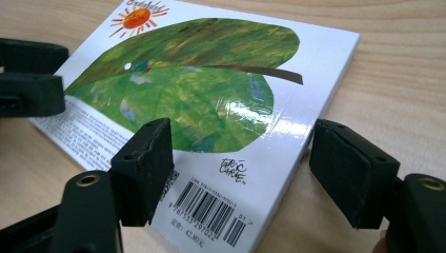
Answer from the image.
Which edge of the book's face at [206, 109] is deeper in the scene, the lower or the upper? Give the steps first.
Normal (right, down, forward): (-0.25, -0.42, -0.87)
Result: Upper.
